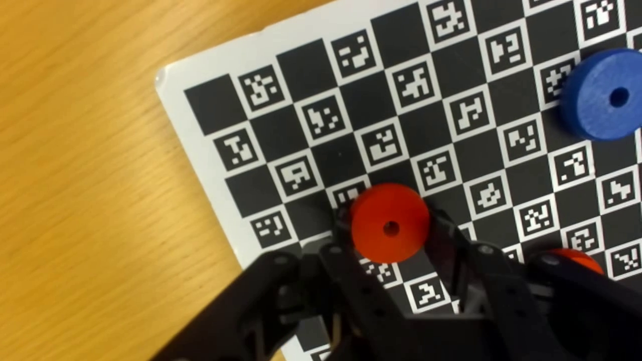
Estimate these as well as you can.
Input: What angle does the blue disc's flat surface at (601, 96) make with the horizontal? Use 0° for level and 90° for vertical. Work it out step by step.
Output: Normal (right, down, forward): [0.05, 0.26, -0.96]
Up: [0.06, 0.28, -0.96]
Result: 2 degrees
